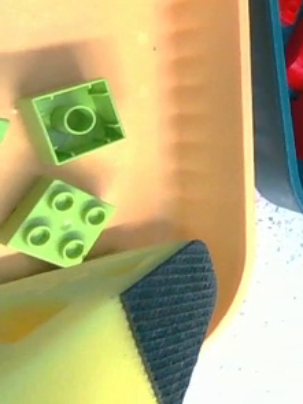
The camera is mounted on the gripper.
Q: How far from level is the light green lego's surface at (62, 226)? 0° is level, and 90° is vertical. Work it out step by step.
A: Normal (right, down, forward): x=0.40, y=0.16, z=-0.90
Up: x=0.44, y=0.11, z=-0.89
Result: 3°
